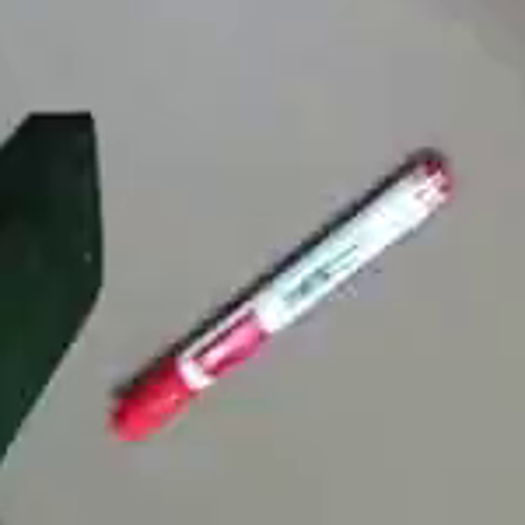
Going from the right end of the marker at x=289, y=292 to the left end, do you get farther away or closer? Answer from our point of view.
Farther away.

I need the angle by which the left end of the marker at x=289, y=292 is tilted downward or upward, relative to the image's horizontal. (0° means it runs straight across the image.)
39 degrees down.

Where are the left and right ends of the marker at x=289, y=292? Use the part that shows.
x=113, y=432 and x=448, y=165

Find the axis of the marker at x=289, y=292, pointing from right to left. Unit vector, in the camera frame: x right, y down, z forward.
x=-0.76, y=0.56, z=0.32

